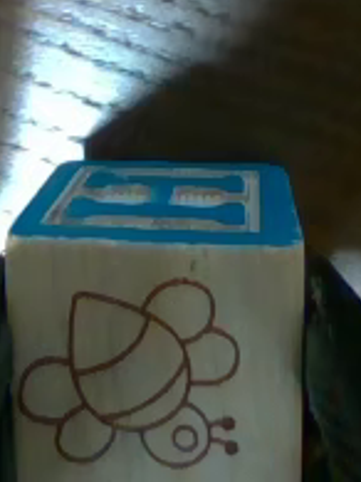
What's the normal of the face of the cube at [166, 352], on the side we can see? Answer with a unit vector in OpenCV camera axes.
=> (-0.05, 0.28, -0.96)
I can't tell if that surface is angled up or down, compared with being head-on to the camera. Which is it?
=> down
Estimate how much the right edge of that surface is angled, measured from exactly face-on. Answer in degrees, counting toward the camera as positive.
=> 4
